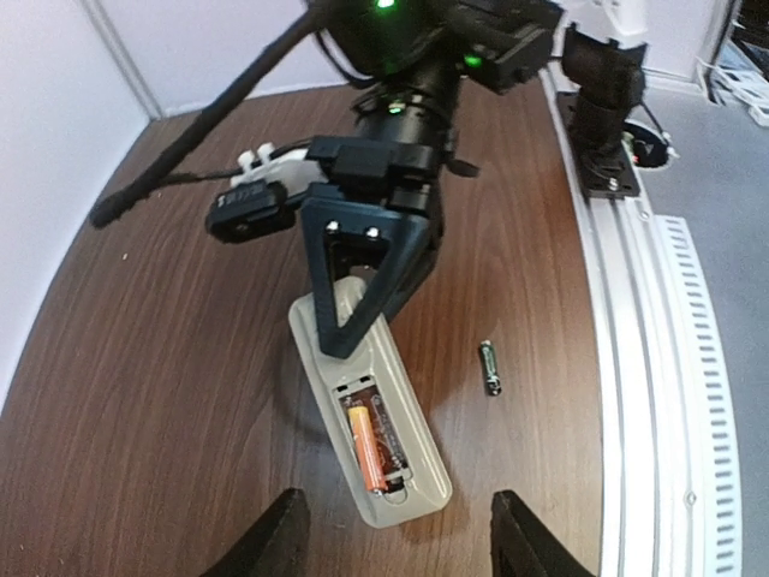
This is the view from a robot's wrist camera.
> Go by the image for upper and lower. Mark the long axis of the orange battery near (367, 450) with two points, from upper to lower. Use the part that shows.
(356, 406) and (377, 493)
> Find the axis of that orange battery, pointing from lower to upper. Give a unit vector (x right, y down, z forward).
x=-0.23, y=-0.87, z=0.43
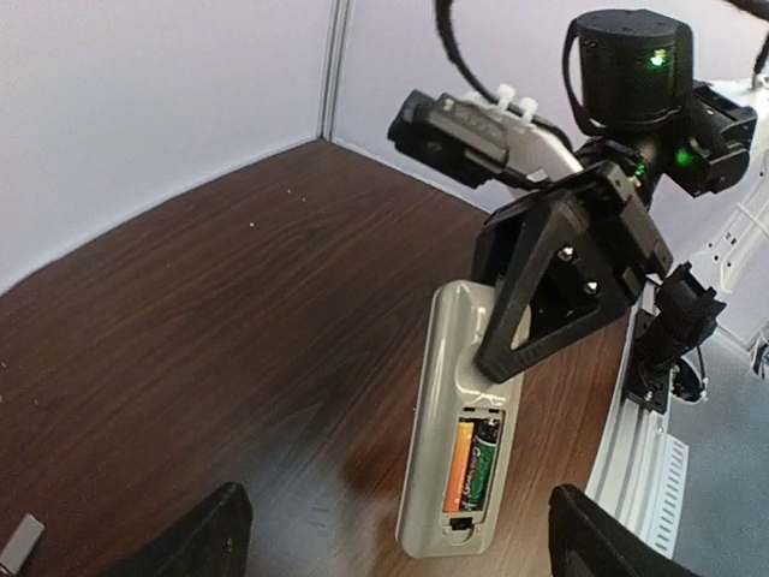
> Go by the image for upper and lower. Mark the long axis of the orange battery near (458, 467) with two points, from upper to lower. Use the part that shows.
(467, 421) and (449, 513)
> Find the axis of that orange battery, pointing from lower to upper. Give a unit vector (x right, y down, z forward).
x=0.16, y=-0.98, z=0.15
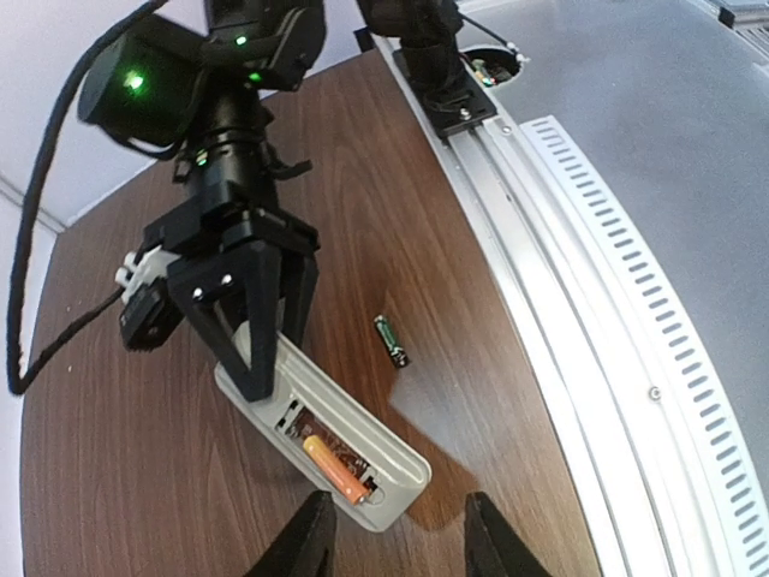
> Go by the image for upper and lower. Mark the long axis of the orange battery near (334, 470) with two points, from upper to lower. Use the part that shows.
(308, 438) and (362, 500)
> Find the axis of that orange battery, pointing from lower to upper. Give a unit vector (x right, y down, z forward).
x=-0.67, y=-0.62, z=0.41
